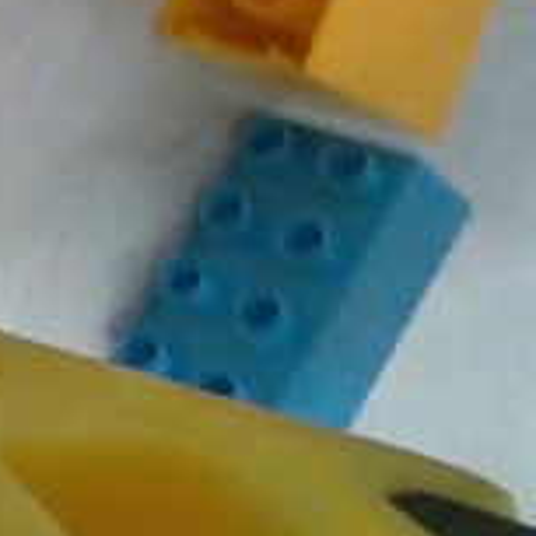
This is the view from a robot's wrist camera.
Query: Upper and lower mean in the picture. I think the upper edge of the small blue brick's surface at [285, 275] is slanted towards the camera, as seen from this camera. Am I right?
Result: no
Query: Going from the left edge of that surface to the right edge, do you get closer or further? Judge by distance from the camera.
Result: closer
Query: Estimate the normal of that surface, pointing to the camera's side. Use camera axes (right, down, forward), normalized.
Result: (-0.35, -0.40, -0.85)
